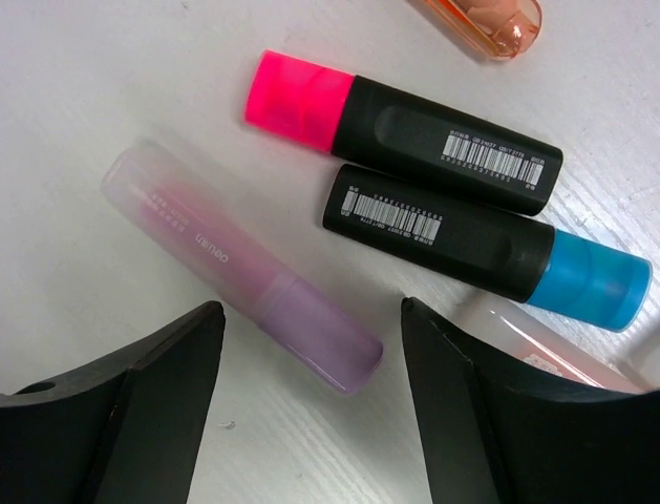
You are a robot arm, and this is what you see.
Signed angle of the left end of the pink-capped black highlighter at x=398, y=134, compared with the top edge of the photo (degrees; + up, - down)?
19
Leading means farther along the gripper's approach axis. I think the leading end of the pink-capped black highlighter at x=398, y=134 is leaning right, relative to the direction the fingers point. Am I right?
Nope
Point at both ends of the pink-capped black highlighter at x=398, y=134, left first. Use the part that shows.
x=250, y=84 and x=554, y=188
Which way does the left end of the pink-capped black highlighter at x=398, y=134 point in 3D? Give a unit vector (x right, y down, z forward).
x=-0.94, y=-0.34, z=0.03
